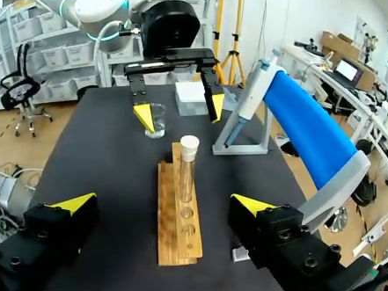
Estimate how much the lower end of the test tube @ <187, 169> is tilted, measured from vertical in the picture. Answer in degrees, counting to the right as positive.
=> -4
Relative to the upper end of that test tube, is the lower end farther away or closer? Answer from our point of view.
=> Farther away
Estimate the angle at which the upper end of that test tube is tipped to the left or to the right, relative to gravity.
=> 2° left
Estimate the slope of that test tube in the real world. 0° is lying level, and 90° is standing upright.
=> 87°
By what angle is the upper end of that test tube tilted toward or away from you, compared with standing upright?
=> 1° away
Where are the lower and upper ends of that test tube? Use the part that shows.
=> <184, 202> and <189, 135>
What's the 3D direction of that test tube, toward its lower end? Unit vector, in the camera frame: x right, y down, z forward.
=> x=-0.06, y=0.73, z=0.68
